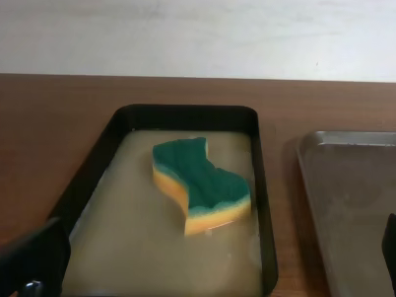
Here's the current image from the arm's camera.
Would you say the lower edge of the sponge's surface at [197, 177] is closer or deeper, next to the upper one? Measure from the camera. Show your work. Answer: Normal (right, down, forward): x=-0.05, y=-0.80, z=-0.60
Result: Closer
